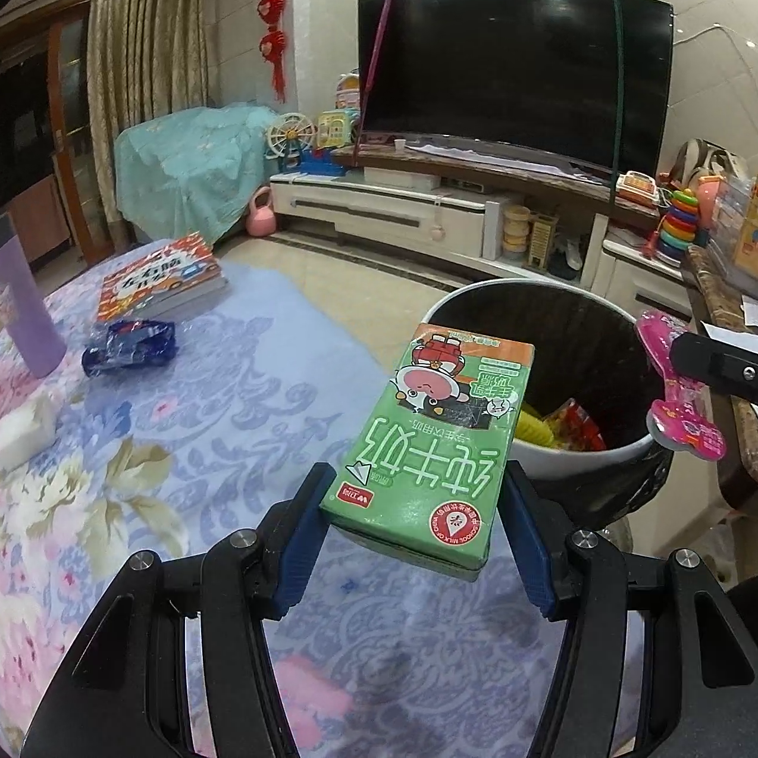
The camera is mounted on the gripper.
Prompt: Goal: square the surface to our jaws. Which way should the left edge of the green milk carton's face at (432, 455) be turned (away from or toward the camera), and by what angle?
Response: turn it 4 degrees toward the camera

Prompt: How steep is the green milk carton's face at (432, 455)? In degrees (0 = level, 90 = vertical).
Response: 3 degrees

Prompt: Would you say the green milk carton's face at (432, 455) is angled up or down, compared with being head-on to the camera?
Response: up

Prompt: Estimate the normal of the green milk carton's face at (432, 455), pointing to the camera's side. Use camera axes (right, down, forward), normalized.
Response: [-0.12, -0.67, -0.73]

